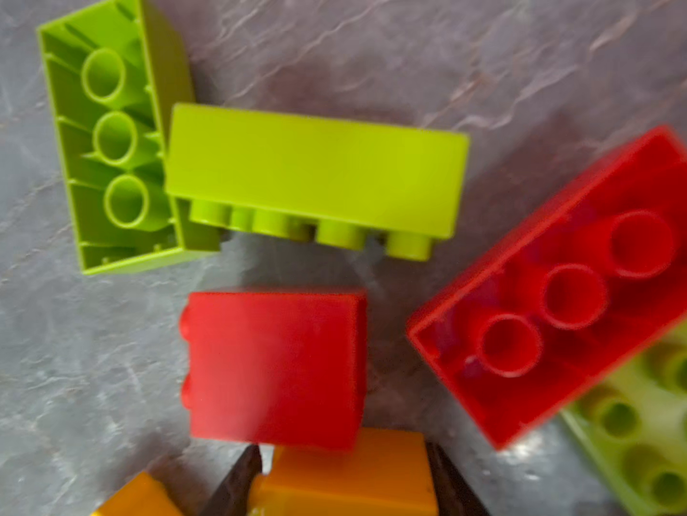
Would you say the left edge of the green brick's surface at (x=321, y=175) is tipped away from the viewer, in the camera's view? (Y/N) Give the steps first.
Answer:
Normal (right, down, forward): (-0.15, -0.01, -0.99)
Result: Y
